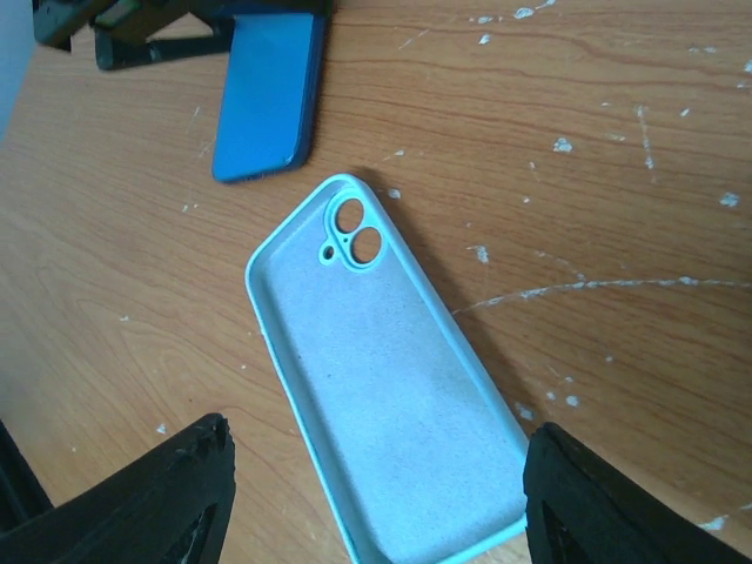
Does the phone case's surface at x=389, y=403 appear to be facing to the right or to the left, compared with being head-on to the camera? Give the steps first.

Normal (right, down, forward): [-0.54, -0.18, -0.83]
Result: to the left

